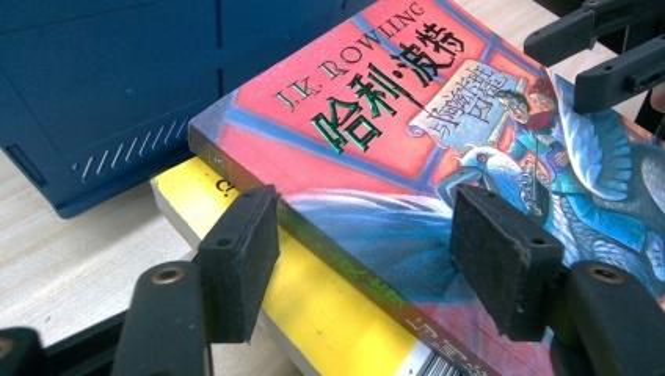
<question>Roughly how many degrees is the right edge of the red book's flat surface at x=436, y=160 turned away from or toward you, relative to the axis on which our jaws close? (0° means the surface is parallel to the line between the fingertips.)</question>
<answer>13 degrees away</answer>
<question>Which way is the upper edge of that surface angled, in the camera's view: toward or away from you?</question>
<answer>away</answer>
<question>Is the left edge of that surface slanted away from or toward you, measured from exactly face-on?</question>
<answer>toward</answer>
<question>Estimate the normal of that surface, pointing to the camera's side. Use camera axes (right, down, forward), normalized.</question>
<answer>x=0.23, y=-0.46, z=-0.86</answer>
